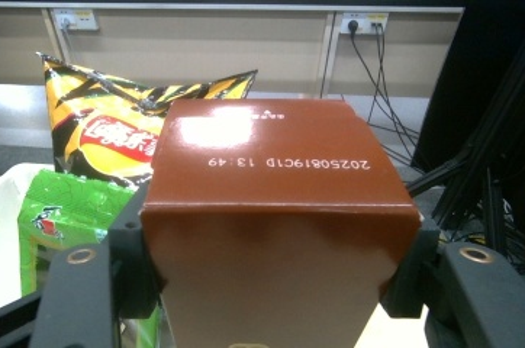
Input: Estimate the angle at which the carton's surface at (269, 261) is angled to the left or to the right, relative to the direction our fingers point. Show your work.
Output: Normal (right, down, forward): x=0.07, y=0.59, z=-0.80
Fingers: x=-0.10, y=-0.31, z=0.95
Result: To the left by 1°
